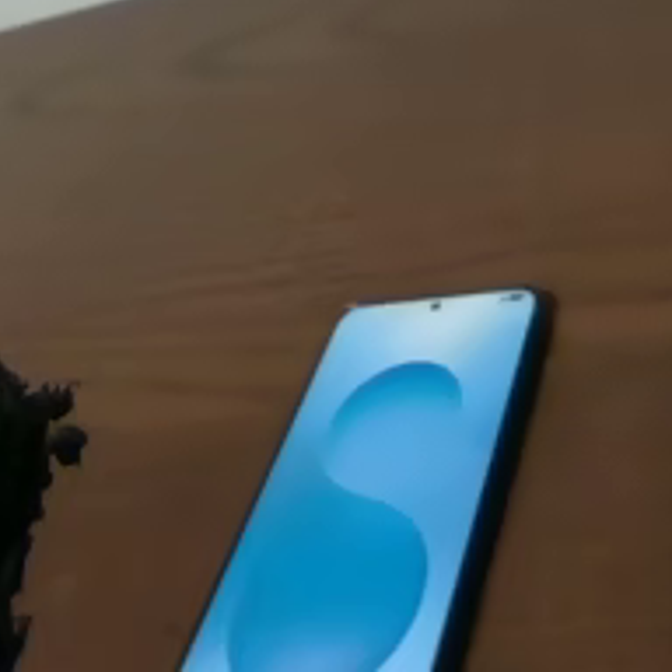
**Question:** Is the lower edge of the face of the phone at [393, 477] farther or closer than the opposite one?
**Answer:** closer

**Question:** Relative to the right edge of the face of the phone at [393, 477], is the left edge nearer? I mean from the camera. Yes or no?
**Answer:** no

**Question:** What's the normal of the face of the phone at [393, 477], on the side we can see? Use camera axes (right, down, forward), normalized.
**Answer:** [-0.47, -0.64, -0.61]

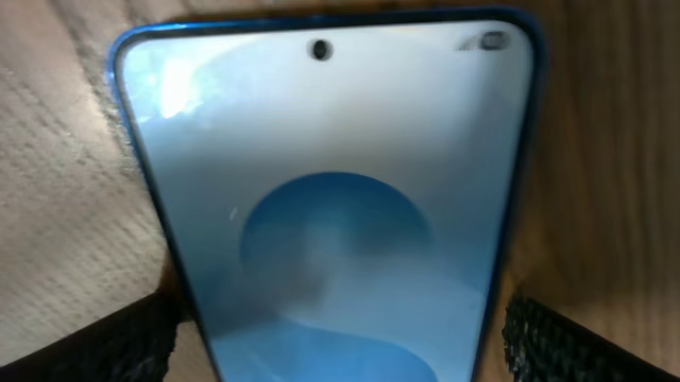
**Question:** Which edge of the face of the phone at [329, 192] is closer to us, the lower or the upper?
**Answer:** upper

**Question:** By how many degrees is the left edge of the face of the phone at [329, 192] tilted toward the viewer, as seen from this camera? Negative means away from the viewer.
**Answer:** -1

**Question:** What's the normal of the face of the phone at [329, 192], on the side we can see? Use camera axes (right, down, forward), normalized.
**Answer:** [0.00, 0.45, -0.90]

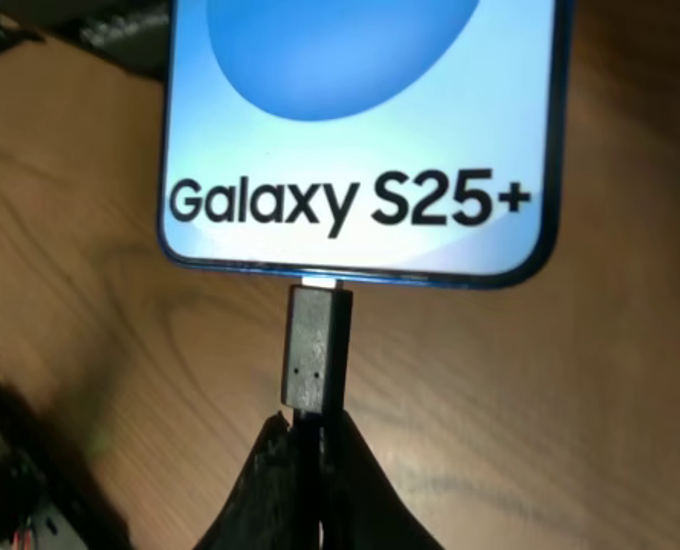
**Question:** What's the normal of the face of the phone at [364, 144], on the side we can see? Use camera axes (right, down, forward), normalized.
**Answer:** [-0.32, 0.01, -0.95]

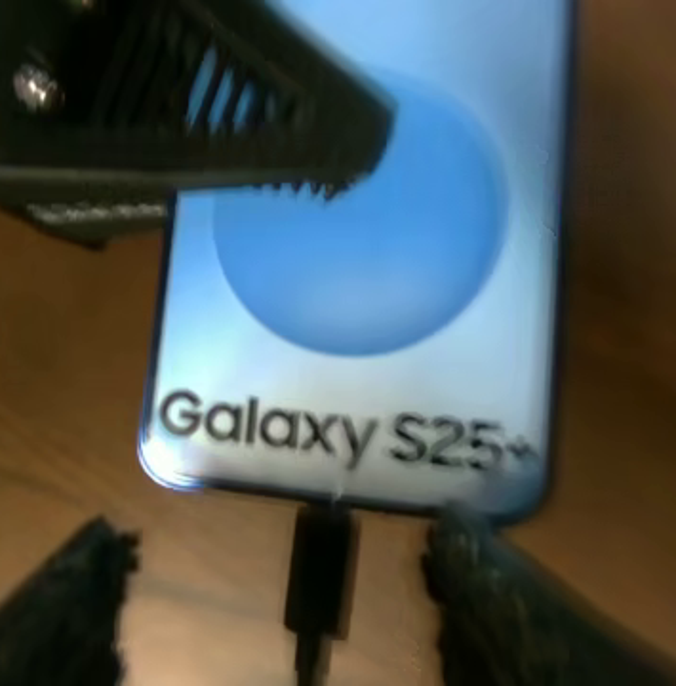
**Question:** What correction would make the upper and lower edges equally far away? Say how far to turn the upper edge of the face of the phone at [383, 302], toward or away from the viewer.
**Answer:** turn it toward the viewer by 12°

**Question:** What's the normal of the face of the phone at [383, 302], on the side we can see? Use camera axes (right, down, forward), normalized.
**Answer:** [-0.10, -0.14, -0.98]

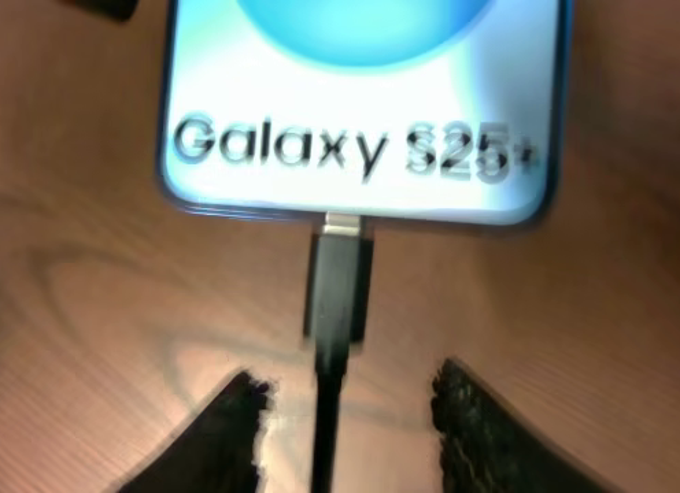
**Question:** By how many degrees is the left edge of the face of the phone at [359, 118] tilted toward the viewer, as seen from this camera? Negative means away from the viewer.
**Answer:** -3

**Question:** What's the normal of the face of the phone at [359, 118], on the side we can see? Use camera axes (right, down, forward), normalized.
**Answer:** [-0.09, 0.00, -1.00]

